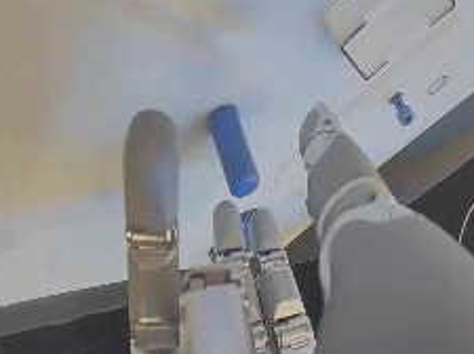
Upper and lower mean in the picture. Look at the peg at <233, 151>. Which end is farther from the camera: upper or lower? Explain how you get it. Ends: upper <219, 106>; lower <248, 195>
Axis, lower to upper (right, down, forward): [-0.35, -0.81, 0.47]
Result: Upper
